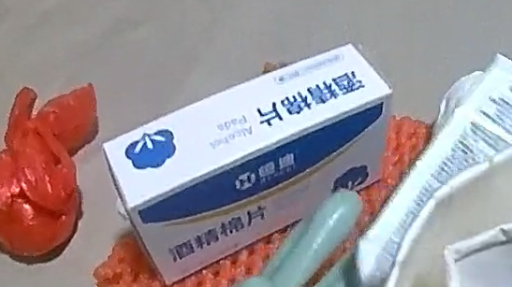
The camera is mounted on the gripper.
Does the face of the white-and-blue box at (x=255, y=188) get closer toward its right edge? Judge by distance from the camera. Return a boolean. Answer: false
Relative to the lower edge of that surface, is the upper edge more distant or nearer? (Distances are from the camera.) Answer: nearer
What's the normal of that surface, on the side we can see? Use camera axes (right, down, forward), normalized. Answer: x=0.42, y=0.64, z=-0.65
